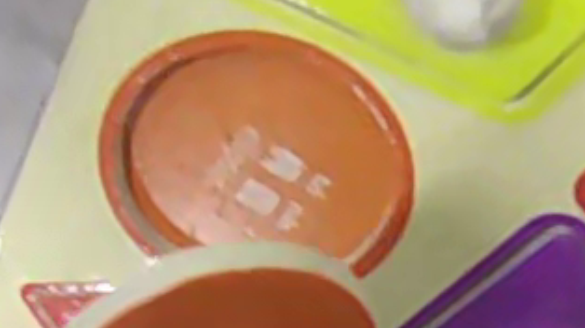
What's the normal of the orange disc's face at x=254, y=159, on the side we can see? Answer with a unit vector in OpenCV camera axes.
(-0.29, 0.65, -0.70)

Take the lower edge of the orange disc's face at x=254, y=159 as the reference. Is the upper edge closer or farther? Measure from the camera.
closer

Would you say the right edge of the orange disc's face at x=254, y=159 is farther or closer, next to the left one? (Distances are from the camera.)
closer

